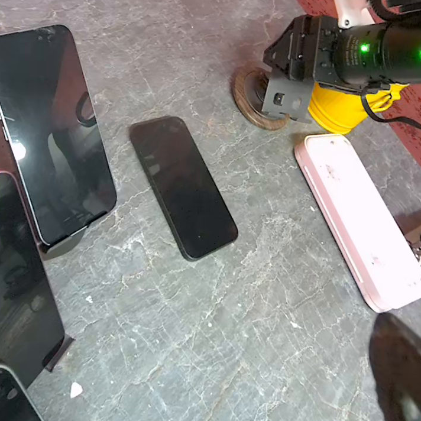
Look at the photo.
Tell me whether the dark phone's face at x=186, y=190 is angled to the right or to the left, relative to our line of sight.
Right.
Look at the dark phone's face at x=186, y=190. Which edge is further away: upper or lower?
Upper.
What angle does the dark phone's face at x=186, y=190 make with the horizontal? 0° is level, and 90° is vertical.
2 degrees.
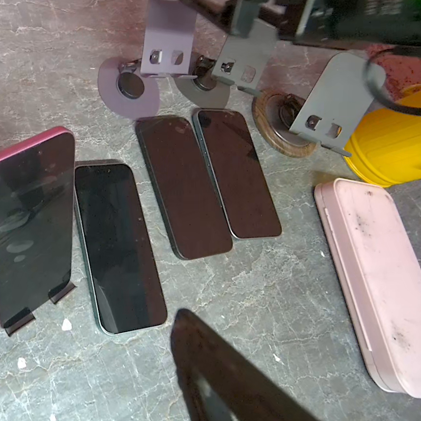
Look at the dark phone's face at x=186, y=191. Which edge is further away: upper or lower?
Upper.
